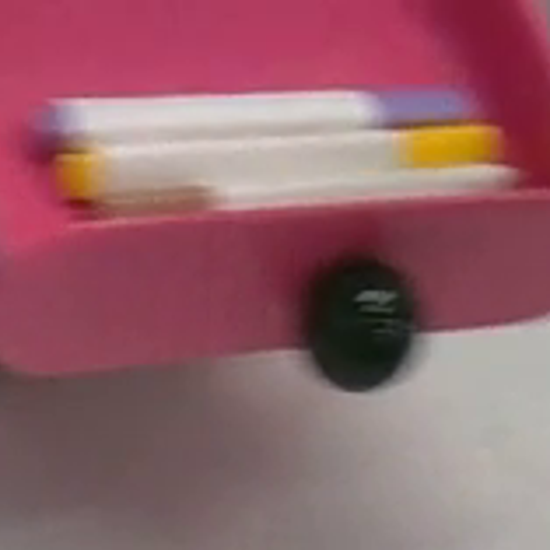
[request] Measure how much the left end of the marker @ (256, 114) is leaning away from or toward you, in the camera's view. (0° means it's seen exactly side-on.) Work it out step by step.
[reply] Ends: left (35, 124); right (478, 105)
Axis, right to left (right, down, forward): x=-0.87, y=0.08, z=-0.49
Result: 30 degrees toward
